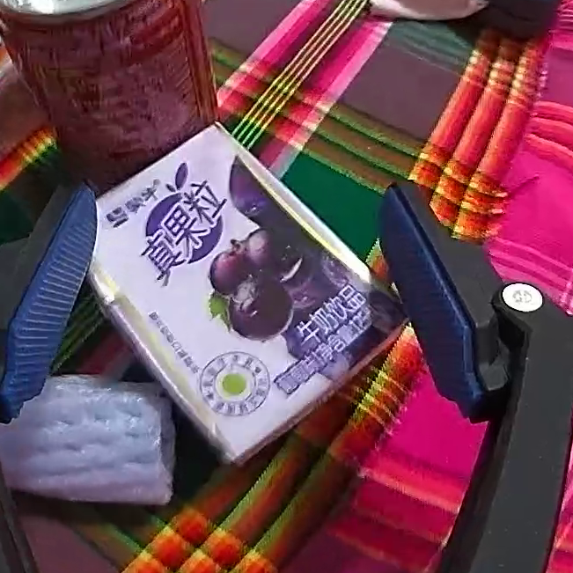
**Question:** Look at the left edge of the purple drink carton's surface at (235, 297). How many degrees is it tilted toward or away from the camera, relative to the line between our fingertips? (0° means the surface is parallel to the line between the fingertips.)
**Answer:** 8 degrees away

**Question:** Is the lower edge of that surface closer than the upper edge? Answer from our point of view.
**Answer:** Yes

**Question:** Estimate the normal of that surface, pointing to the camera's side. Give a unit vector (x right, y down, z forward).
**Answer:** [-0.04, -0.33, -0.94]

